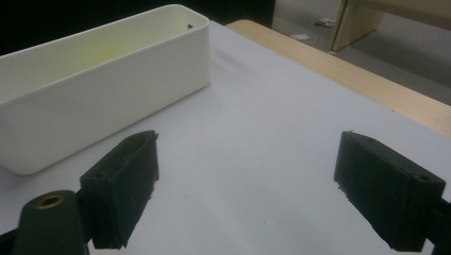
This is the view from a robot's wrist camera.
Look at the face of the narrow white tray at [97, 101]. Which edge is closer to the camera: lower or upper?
The upper edge.
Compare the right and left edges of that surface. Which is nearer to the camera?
The left edge.
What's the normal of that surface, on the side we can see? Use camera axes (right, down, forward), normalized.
x=0.64, y=0.57, z=-0.51
